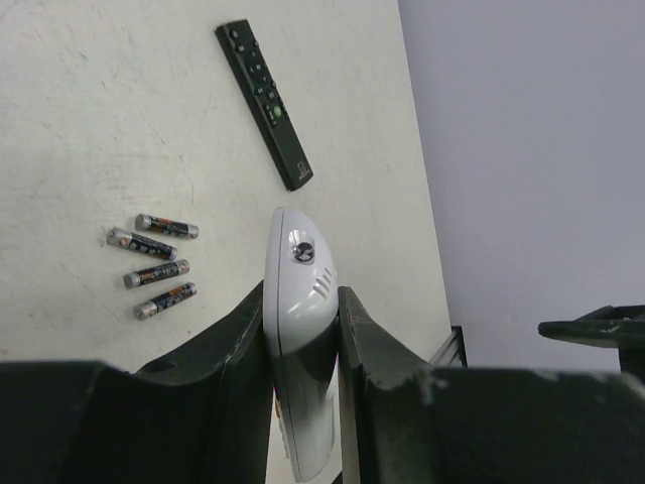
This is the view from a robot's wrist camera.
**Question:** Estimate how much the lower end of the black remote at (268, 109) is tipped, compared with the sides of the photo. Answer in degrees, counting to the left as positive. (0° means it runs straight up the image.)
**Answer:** -23

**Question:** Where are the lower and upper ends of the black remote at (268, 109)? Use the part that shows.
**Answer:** (301, 187) and (231, 21)

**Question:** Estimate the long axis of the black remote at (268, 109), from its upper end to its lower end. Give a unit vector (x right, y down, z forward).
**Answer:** (0.36, 0.84, 0.40)

